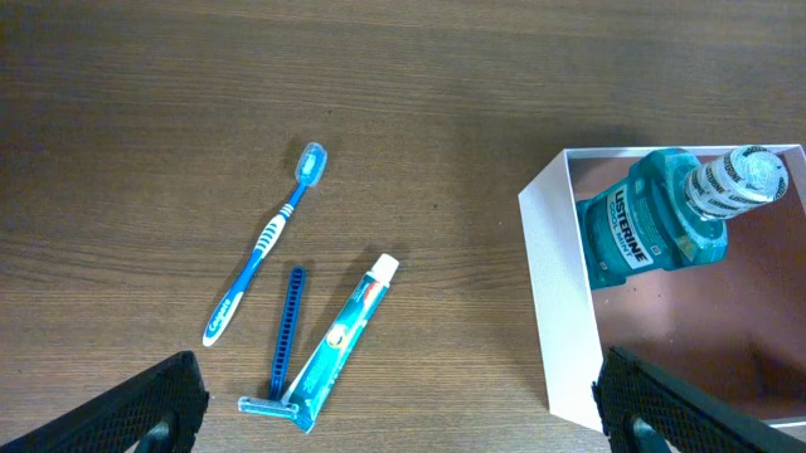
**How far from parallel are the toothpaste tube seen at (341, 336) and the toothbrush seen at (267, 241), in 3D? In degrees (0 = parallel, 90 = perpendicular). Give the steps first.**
Ends: upper (389, 256); lower (287, 427)
Axis, lower to upper (right, down, forward): x=0.50, y=-0.84, z=0.21
Other ends: upper (324, 148); lower (203, 345)
Other axis, lower to upper: x=0.44, y=-0.85, z=0.29
Result: 6°

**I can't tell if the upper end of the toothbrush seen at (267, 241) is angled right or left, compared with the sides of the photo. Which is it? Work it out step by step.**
Ends: upper (324, 148); lower (203, 345)
Result: Right

